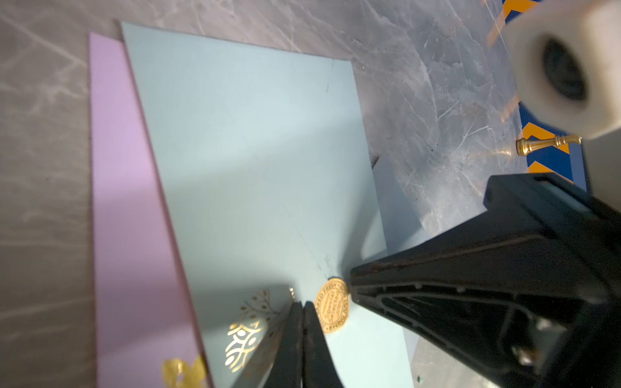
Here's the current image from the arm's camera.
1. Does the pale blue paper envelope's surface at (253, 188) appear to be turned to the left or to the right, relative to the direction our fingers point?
To the right.
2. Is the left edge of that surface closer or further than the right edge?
Closer.
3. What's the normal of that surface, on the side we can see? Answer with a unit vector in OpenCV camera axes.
(0.61, -0.04, -0.79)
